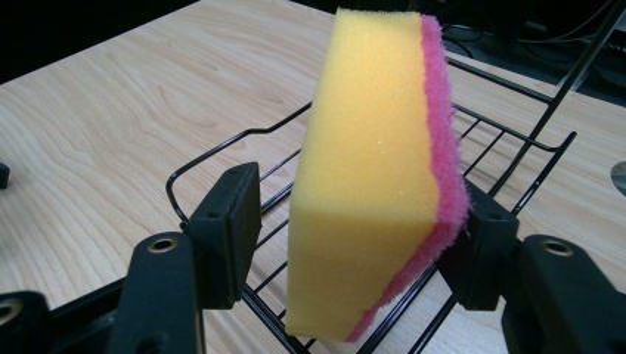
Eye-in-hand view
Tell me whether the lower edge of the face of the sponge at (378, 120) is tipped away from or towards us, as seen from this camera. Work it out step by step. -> Normal (right, down, forward): [-0.04, -0.61, -0.79]
Result: Towards.
